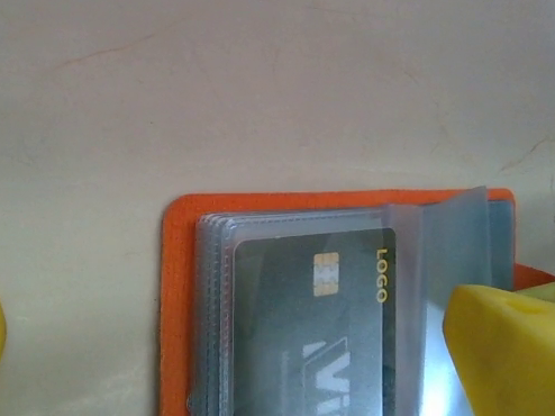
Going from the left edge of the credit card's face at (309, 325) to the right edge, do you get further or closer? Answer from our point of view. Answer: further
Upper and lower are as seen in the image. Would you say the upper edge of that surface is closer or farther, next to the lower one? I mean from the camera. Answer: closer
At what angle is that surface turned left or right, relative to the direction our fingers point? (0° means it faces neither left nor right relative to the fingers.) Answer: 28 deg right
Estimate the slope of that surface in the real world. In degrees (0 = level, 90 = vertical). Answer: 2 deg
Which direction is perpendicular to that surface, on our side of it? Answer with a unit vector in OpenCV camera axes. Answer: [0.54, 0.10, -0.84]
